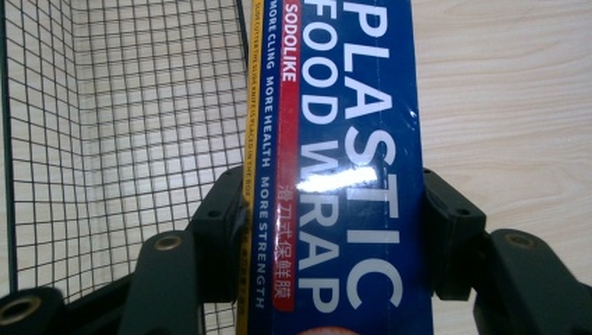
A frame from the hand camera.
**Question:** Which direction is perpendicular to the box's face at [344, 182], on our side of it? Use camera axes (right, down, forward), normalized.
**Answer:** (0.13, -0.23, -0.96)

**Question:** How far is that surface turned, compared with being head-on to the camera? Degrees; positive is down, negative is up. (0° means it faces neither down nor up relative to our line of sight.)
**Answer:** -11

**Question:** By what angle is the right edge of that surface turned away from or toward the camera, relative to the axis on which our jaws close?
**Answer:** 7° away

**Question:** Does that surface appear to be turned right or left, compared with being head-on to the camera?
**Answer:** right

